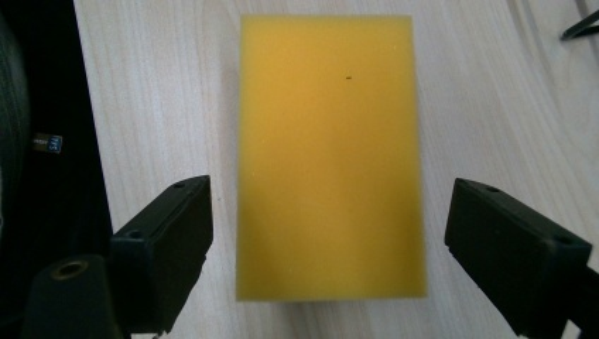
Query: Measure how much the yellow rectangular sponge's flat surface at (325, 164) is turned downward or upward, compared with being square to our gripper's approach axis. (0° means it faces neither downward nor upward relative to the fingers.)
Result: upward by 24 degrees
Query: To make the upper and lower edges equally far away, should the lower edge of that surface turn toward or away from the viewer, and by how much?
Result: turn it away from the viewer by 8 degrees
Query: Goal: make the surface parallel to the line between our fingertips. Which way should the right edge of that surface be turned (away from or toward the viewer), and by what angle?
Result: turn it toward the viewer by 1 degree
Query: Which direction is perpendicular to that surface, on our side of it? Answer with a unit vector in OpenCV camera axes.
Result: x=0.02, y=-0.12, z=-0.99
